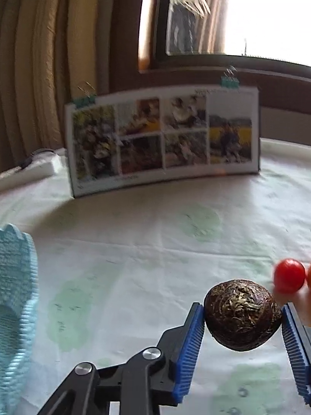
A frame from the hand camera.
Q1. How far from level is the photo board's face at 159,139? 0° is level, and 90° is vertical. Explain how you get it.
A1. Normal (right, down, forward): [0.00, 0.25, -0.97]
Up: [-0.13, -0.83, -0.54]
Result: 72 degrees

